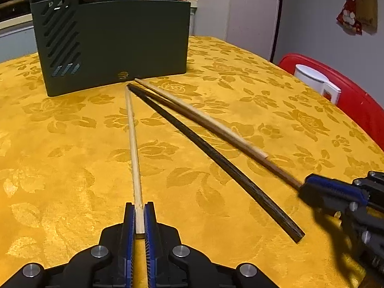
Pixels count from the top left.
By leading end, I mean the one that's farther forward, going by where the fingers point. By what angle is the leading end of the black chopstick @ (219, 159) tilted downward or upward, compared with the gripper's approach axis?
25 degrees up.
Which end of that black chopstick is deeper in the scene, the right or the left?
Left.
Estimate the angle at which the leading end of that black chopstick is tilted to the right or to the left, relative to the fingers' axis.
30 degrees left.
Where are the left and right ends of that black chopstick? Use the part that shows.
(127, 85) and (301, 239)
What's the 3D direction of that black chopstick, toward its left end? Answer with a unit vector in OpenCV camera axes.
[-0.63, -0.54, 0.56]
